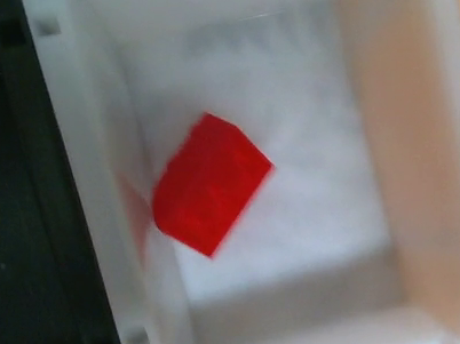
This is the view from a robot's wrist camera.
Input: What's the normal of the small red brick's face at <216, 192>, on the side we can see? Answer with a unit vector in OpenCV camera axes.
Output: x=0.22, y=0.14, z=-0.97
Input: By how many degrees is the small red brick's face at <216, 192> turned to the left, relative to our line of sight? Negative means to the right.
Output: -11
